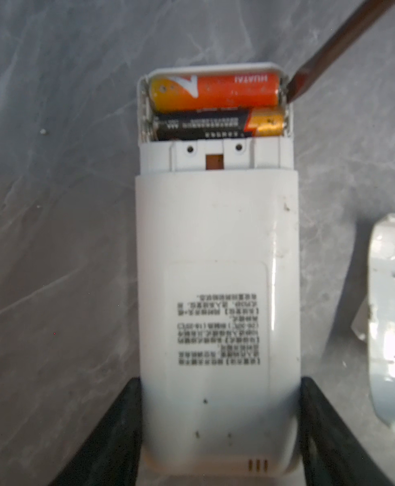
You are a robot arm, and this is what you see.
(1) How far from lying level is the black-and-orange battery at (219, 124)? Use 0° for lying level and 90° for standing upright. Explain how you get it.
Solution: Ends: right (285, 120); left (153, 129)
Axis, left to right (right, down, forward): (0.99, -0.04, -0.15)
Up: (-0.25, 0.04, -0.97)
Result: 6°
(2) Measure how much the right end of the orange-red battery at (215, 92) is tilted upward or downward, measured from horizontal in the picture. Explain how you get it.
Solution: Ends: right (280, 88); left (149, 96)
Result: 4° upward
